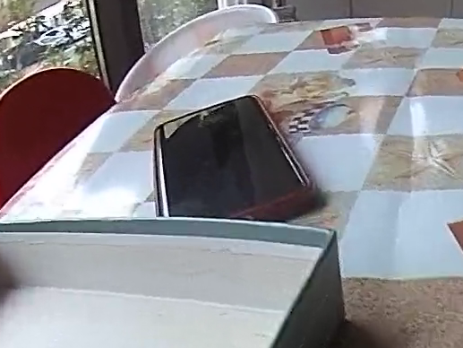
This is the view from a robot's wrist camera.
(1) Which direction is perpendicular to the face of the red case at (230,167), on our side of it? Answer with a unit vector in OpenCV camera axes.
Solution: [-0.23, -0.87, -0.43]
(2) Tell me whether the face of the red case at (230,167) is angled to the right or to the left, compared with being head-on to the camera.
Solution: Left
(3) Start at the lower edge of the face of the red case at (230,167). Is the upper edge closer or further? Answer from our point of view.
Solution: Further
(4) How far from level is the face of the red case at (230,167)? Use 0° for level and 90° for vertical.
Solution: 1°
